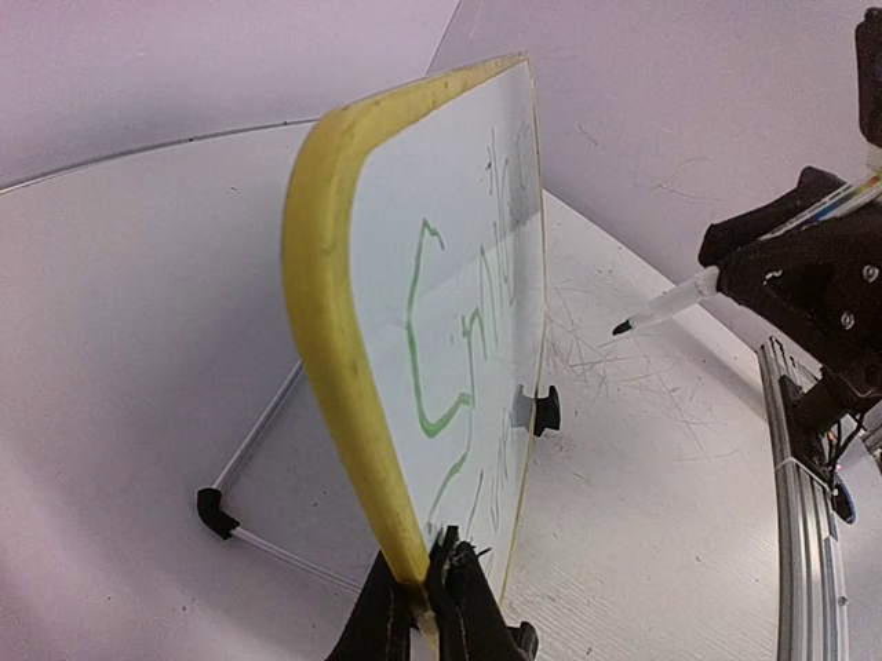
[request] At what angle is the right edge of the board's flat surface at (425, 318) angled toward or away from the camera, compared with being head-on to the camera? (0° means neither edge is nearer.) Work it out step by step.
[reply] Normal (right, down, forward): (0.96, 0.02, -0.28)
Result: 72 degrees away.
